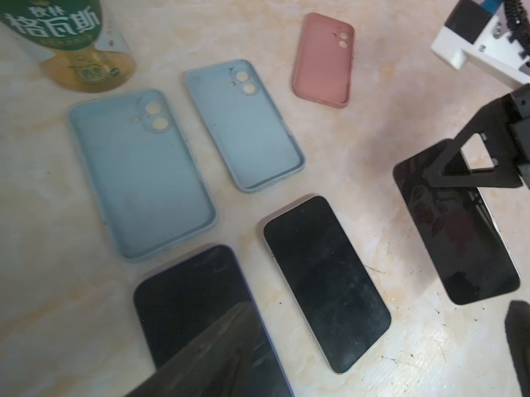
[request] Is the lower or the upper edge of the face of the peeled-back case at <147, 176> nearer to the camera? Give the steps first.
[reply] Normal (right, down, forward): [-0.01, -0.32, -0.95]
Result: lower
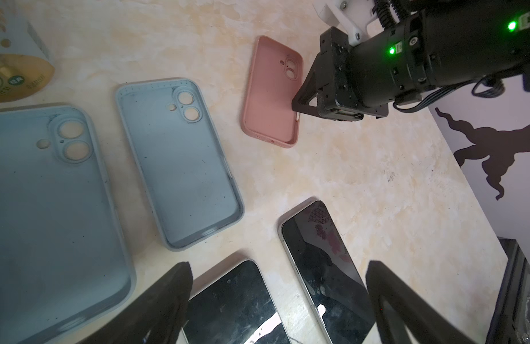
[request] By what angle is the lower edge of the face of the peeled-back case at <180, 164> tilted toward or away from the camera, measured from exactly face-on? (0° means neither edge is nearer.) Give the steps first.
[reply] Normal (right, down, forward): [0.37, -0.27, -0.89]
Result: toward by 17 degrees
